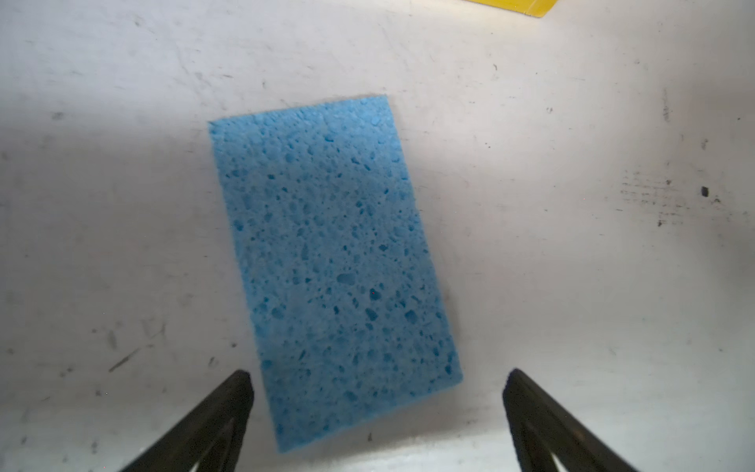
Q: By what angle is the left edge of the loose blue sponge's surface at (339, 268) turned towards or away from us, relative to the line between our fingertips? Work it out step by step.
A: Normal (right, down, forward): [0.19, -0.11, -0.98]
Line between the fingertips: [1.00, 0.00, 0.02]
Result: Towards by 10°.
